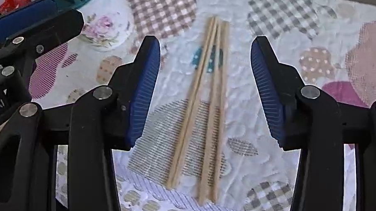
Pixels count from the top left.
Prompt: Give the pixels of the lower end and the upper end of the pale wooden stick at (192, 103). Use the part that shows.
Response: (170, 188) and (212, 16)

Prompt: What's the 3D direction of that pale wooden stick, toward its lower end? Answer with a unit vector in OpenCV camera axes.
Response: x=-0.23, y=0.95, z=-0.20

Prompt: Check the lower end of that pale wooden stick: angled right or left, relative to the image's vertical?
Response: left

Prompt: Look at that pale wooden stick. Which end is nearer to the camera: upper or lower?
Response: lower

